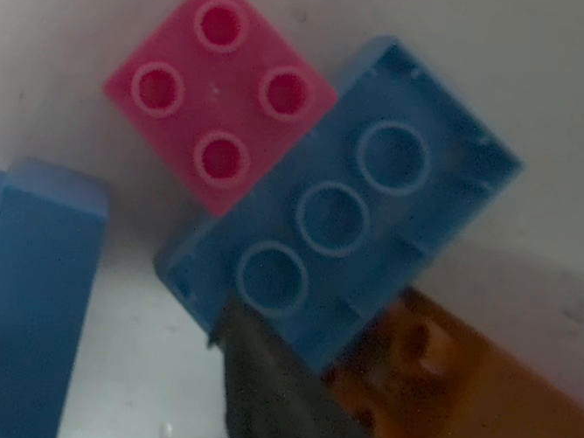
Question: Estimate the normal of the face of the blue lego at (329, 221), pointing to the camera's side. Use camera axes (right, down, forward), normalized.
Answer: [0.23, 0.17, -0.96]

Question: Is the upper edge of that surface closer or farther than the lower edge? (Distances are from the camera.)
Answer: closer

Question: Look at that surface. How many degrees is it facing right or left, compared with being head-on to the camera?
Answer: right by 17 degrees

